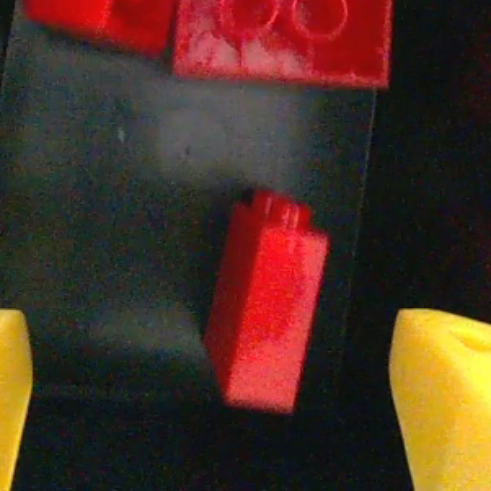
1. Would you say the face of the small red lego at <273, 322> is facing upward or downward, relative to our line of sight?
Downward.
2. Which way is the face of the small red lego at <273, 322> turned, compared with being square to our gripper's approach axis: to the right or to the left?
To the right.
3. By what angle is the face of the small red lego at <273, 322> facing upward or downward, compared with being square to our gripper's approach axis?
Upward by 27°.
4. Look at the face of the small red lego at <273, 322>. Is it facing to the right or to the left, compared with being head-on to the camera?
To the right.
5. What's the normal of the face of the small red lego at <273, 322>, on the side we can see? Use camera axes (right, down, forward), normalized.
x=0.20, y=0.19, z=-0.96
